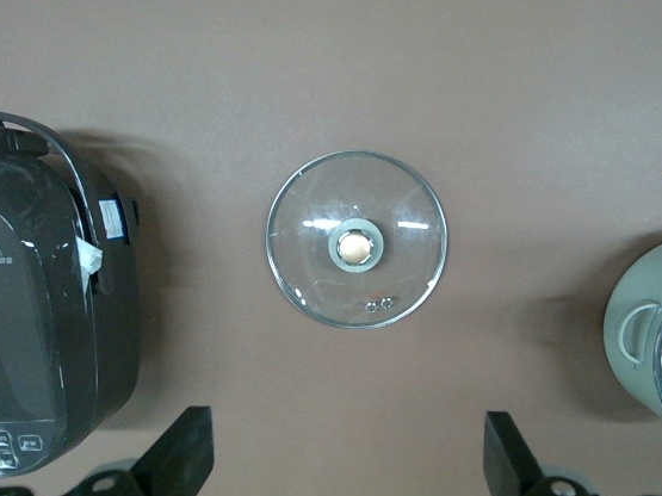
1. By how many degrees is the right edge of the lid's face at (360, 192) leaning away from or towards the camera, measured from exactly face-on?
towards by 2°
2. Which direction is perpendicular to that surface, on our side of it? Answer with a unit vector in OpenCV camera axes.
x=-0.10, y=0.12, z=-0.99
